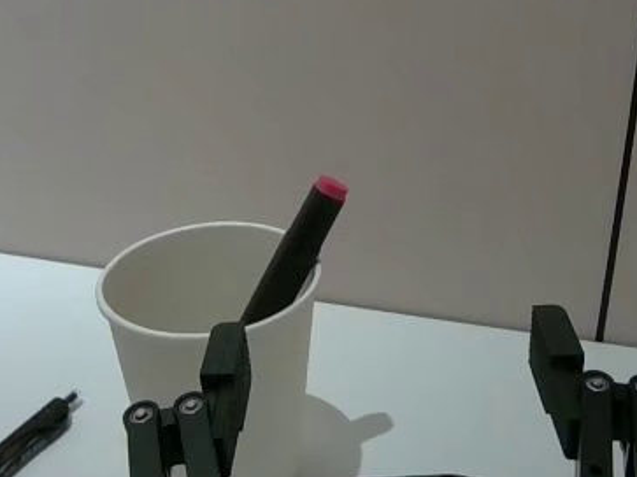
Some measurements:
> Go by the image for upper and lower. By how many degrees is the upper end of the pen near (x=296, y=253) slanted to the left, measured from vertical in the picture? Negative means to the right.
-29
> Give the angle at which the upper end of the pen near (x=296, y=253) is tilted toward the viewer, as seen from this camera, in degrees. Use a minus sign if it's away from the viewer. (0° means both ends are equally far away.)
10
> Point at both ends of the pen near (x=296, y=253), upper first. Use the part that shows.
(x=337, y=180) and (x=254, y=328)
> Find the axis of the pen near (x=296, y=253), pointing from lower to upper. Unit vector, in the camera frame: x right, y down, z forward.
x=0.48, y=-0.86, z=-0.14
